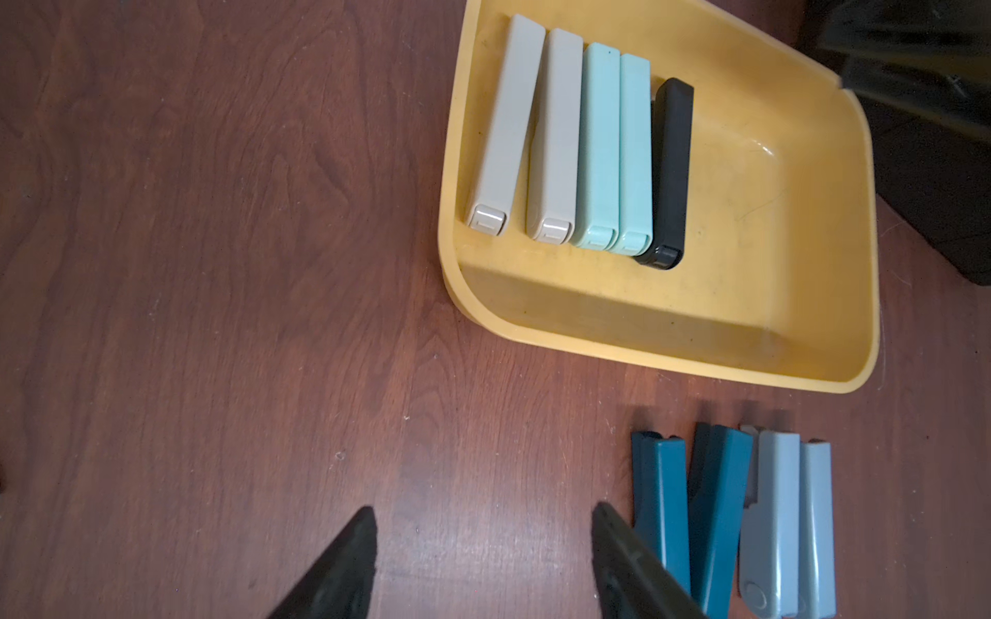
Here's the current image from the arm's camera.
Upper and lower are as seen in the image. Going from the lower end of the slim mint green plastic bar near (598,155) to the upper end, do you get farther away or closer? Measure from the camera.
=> Farther away.
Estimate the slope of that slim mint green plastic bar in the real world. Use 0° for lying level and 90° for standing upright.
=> 0 degrees.
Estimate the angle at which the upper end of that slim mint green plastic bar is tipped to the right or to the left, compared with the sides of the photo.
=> 1 degree to the right.
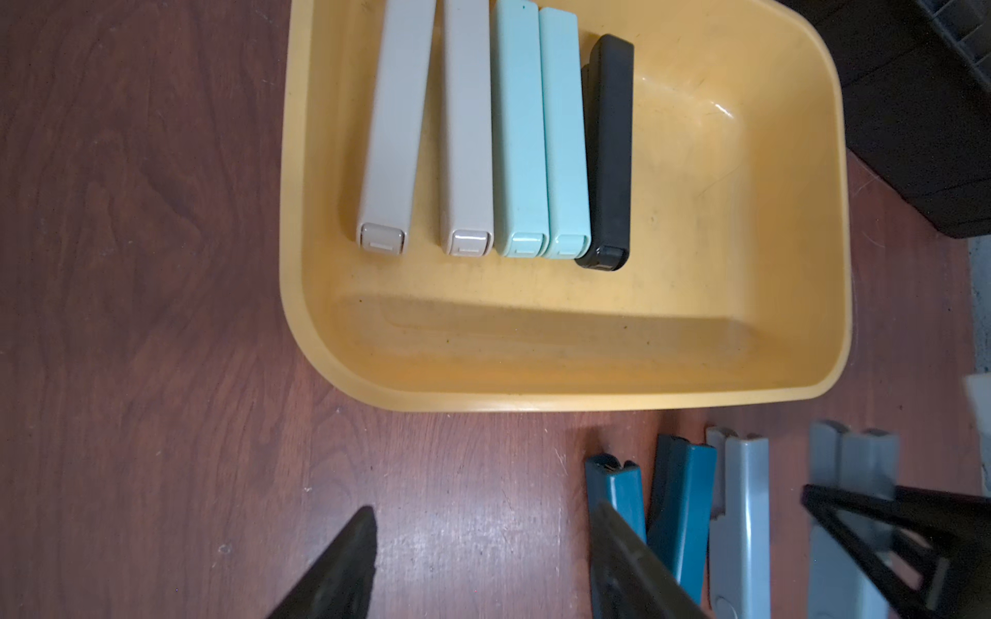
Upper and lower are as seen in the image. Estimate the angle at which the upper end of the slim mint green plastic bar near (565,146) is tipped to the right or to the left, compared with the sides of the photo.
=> 3 degrees to the left.
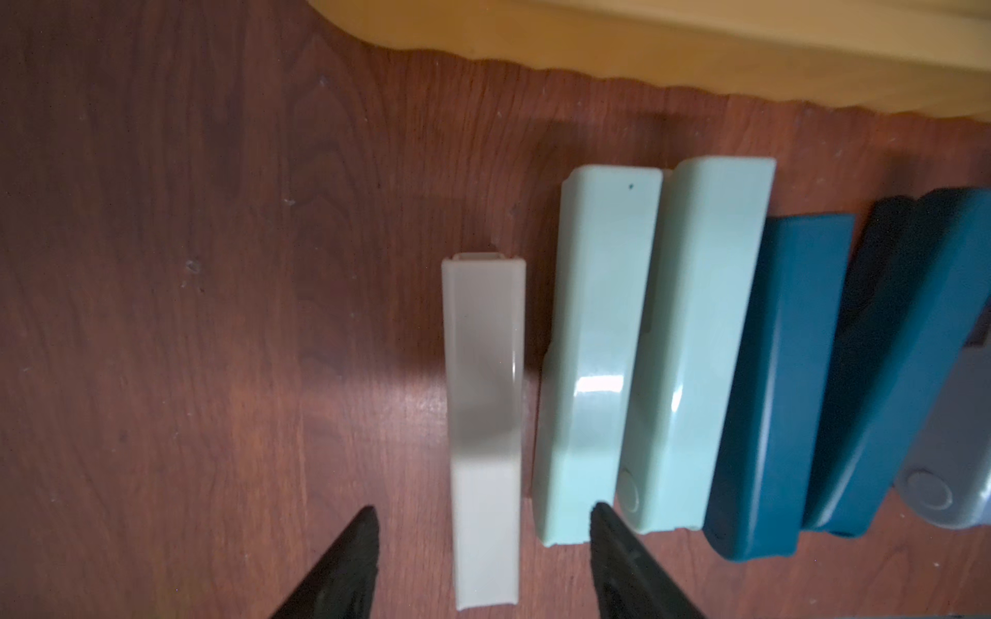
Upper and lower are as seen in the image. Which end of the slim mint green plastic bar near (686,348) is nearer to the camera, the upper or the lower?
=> The upper end.
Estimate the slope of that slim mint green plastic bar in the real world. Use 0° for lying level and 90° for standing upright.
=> 3 degrees.
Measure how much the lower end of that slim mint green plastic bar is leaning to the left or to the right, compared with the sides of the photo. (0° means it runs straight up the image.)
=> 9 degrees to the left.
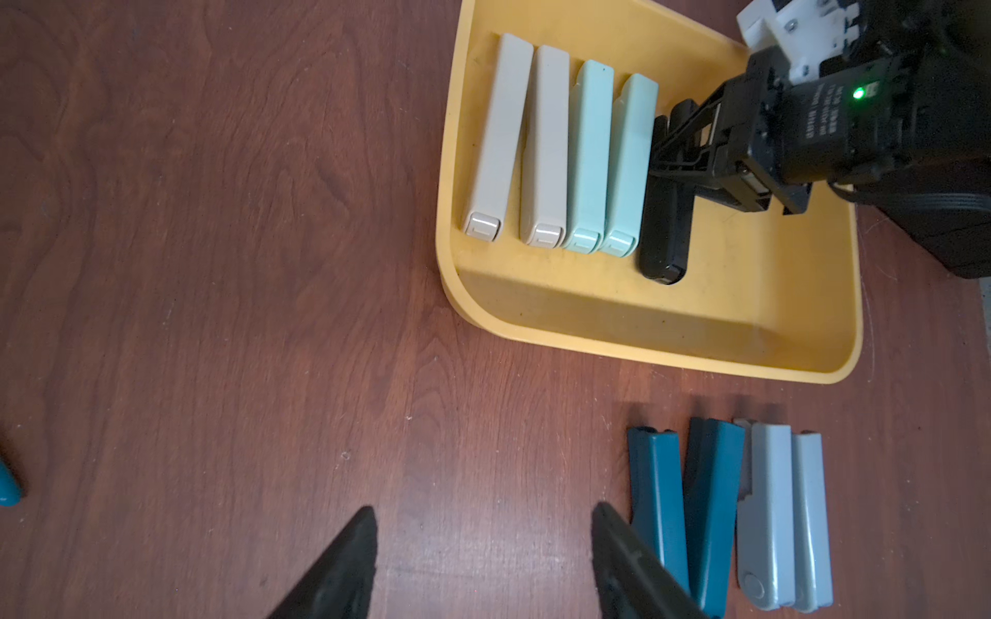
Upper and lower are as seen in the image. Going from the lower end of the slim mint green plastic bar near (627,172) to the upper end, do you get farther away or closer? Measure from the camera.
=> Farther away.
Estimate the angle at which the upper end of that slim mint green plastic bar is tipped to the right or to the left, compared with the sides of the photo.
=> 6 degrees to the right.
